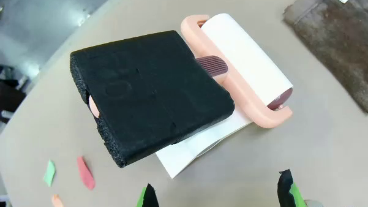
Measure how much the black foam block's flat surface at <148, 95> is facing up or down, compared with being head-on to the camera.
35 degrees up.

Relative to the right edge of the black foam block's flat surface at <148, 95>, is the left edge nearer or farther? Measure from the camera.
Nearer.

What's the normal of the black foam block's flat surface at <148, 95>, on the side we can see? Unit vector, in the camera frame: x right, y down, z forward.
(0.31, -0.54, -0.78)

